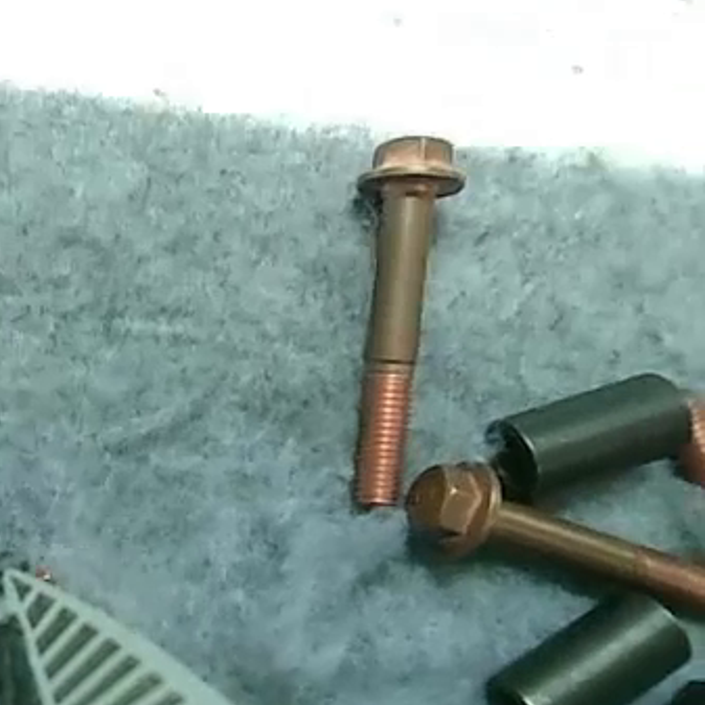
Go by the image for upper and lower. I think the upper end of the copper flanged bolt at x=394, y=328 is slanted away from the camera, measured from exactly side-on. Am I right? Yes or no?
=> yes
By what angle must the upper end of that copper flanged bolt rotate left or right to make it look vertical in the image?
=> turn it left by 6°
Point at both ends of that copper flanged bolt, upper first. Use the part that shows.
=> x=415, y=136 and x=375, y=508
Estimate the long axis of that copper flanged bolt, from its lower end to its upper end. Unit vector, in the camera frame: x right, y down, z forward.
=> (0.08, -0.99, 0.12)
